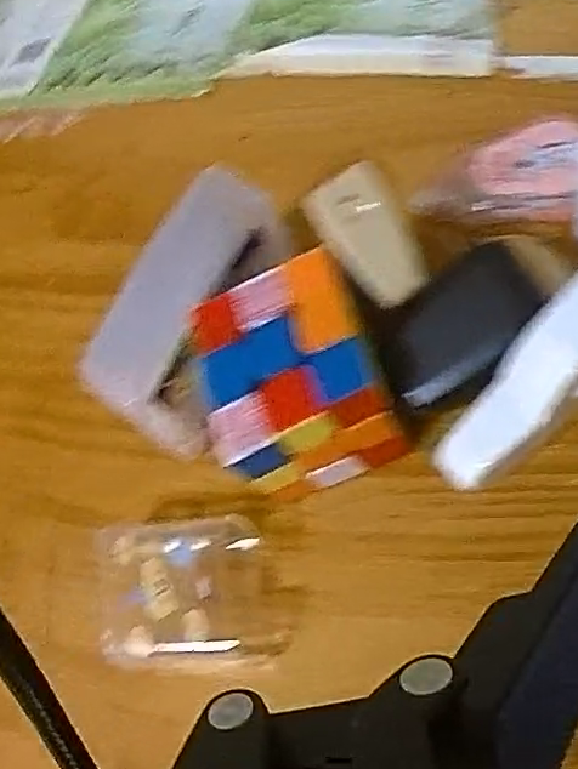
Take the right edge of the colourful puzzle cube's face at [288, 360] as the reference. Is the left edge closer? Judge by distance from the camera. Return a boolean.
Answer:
false
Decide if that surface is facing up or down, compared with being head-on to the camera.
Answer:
up
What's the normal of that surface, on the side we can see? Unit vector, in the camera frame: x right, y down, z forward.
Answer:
[-0.36, -0.36, -0.86]
